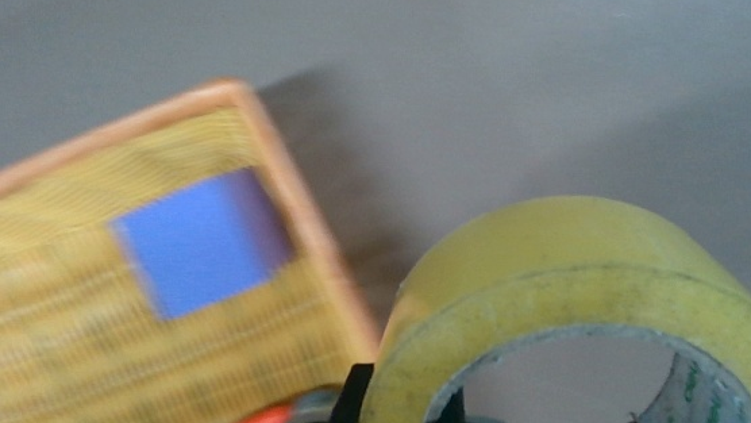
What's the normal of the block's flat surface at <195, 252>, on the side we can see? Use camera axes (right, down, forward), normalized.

x=-0.15, y=0.20, z=-0.97

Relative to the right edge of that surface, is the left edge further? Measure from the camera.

yes

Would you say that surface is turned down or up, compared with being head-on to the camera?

down

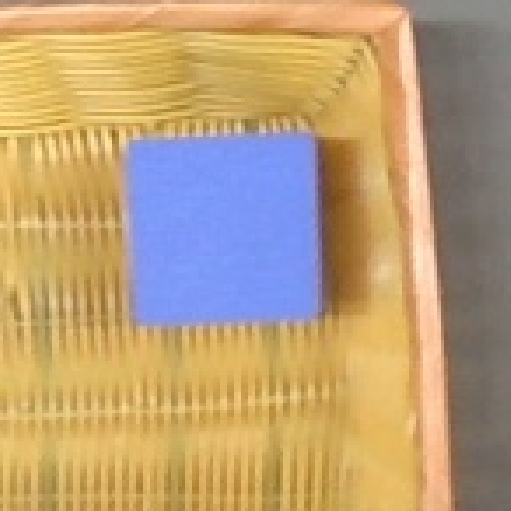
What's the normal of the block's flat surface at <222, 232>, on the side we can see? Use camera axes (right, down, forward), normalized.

x=-0.11, y=0.05, z=-0.99

